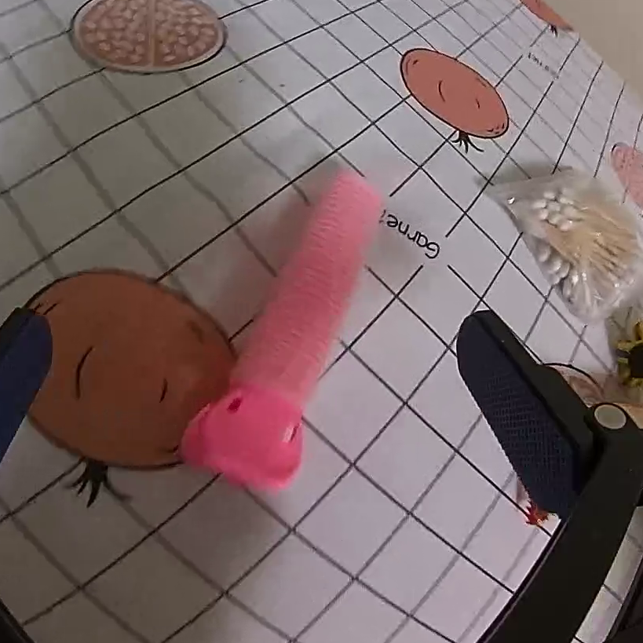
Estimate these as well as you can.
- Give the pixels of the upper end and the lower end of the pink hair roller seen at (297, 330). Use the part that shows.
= (355, 173) and (232, 482)
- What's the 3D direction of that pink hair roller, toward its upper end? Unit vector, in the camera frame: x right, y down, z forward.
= (0.30, -0.85, 0.44)
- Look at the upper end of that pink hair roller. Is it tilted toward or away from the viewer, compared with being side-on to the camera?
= Away from the viewer
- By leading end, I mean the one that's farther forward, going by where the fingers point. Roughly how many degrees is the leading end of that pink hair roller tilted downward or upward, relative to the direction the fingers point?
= 33 deg upward
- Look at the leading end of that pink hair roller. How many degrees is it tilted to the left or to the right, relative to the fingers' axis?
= 26 deg to the right
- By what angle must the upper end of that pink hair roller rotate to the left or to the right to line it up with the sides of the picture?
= Turn it 22 deg to the left
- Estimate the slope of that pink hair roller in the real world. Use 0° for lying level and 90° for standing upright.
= 3 deg
